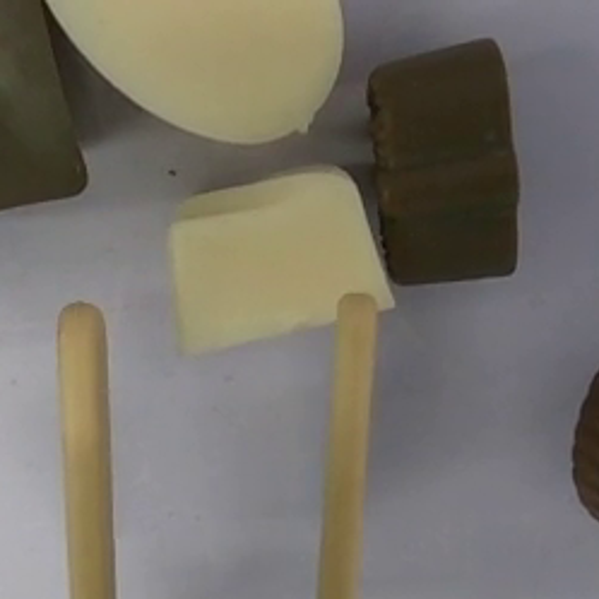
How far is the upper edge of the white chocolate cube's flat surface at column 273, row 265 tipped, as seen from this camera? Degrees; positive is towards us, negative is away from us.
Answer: 1
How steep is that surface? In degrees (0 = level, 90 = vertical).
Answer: 15°
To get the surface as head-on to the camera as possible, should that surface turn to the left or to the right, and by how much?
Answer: turn it 1° right
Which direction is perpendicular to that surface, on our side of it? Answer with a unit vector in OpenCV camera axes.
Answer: [0.00, 0.05, -1.00]
